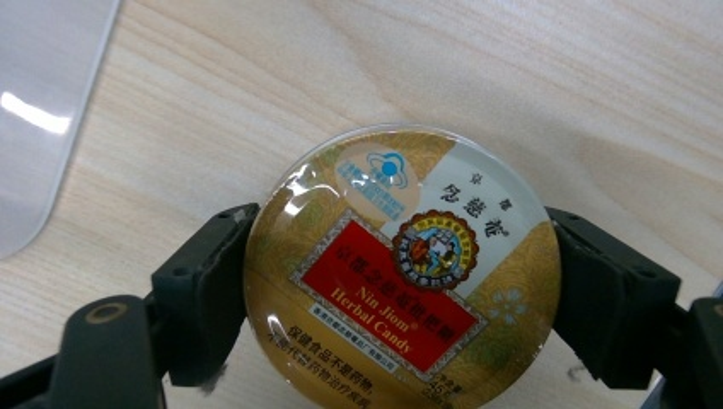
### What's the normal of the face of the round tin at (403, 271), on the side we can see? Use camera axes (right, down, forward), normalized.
[-0.02, 0.20, -0.98]

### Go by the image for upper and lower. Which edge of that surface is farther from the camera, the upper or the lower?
lower

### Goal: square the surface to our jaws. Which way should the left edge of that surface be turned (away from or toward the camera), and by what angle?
turn it 2 deg toward the camera

